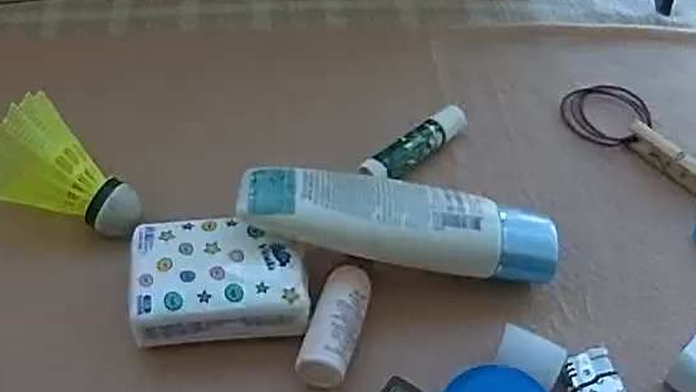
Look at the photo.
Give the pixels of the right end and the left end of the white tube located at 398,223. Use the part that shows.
558,254 and 238,192

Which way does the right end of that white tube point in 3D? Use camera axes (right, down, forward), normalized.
[0.98, 0.19, 0.09]

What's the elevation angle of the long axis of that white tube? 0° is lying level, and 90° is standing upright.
9°

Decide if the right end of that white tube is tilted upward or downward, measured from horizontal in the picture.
downward

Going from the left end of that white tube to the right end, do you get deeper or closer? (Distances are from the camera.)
deeper

